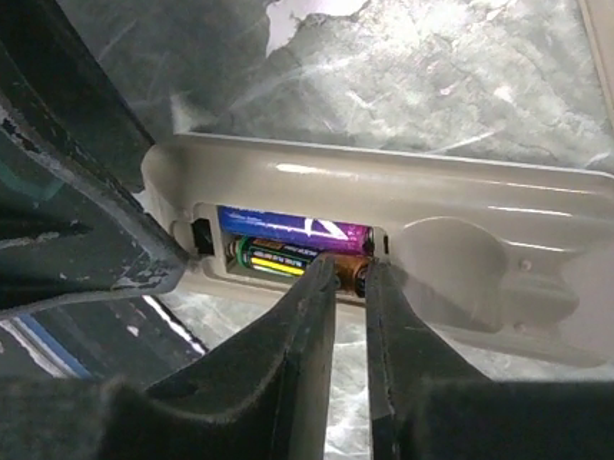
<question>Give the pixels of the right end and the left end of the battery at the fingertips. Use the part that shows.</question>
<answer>[373, 242] and [216, 217]</answer>
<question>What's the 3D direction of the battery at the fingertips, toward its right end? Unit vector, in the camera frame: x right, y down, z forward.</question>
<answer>[0.89, 0.15, -0.43]</answer>
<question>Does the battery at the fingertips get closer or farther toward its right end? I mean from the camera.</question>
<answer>closer</answer>
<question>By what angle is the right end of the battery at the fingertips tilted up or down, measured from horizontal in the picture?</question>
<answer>down by 9°</answer>
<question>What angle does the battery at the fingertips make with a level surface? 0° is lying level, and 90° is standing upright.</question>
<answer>0°</answer>
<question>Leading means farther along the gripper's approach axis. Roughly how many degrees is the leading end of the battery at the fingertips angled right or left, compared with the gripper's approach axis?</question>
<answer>left by 72°</answer>
